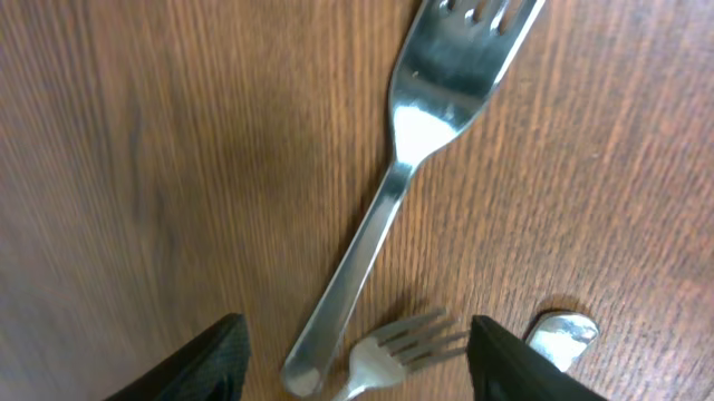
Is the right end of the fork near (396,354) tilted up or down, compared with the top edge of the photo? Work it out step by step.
Ends: right (461,321); left (328,389)
Result: Up
